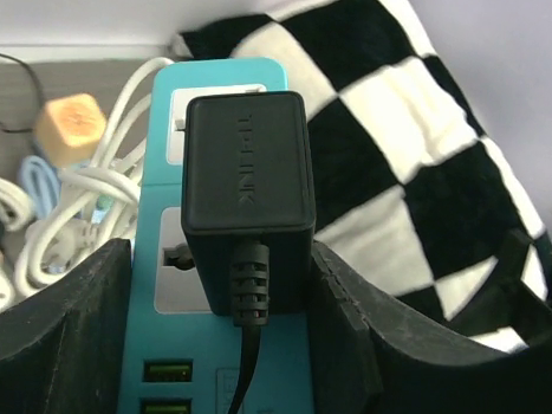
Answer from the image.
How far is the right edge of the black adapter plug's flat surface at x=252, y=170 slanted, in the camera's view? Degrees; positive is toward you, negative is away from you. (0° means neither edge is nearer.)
3
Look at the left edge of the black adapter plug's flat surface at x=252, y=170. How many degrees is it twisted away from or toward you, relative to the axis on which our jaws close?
6° away from me
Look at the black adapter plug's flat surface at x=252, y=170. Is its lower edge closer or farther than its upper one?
closer
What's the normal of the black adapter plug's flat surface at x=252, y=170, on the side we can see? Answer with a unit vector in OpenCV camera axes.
[0.00, -0.43, -0.90]
